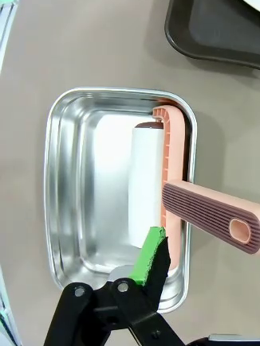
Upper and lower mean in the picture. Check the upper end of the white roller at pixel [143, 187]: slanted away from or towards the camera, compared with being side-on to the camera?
towards the camera
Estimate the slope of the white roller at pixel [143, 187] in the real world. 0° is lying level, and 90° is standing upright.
2°
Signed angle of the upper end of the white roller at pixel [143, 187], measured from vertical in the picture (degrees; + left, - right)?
-4
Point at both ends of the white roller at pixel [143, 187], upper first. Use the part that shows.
[149, 127] and [141, 247]
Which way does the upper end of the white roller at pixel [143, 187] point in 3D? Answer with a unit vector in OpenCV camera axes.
x=0.08, y=-0.99, z=-0.14
